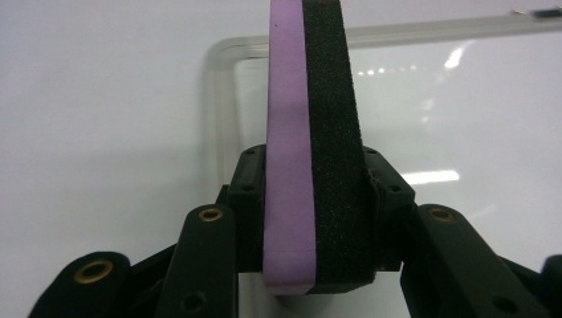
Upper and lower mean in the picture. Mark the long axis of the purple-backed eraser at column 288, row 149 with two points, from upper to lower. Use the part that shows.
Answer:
column 287, row 0 and column 290, row 294
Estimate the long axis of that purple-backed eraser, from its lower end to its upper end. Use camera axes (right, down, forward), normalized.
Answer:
x=0.00, y=-0.92, z=0.39
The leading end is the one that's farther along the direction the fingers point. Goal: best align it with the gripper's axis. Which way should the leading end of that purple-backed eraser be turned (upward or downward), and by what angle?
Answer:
turn it down by 49°
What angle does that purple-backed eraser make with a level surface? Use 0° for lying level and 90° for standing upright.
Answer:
4°
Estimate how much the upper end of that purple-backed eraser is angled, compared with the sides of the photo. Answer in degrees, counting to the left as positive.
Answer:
1
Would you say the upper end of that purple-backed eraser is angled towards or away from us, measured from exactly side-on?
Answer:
away
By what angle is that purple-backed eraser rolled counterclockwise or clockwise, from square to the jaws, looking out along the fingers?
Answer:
0°
